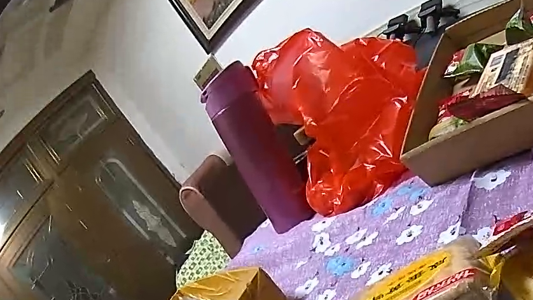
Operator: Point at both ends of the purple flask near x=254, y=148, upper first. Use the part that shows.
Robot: x=219, y=69 and x=294, y=226
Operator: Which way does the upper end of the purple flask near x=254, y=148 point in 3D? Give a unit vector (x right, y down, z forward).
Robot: [-0.46, -0.89, 0.00]
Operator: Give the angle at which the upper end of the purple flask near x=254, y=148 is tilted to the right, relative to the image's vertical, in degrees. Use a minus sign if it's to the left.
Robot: -25
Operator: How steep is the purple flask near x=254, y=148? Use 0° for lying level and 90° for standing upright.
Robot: 76 deg
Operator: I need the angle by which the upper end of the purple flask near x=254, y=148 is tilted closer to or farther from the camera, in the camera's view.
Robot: 1 deg farther
